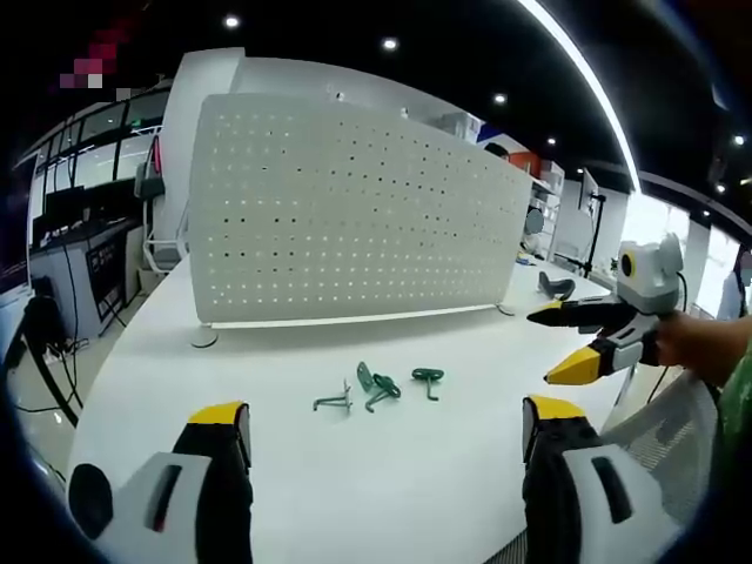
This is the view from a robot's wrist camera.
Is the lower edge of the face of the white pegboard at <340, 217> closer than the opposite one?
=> No.
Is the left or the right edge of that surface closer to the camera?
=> Left.
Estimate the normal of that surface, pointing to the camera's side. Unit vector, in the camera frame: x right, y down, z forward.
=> x=0.39, y=0.37, z=-0.84
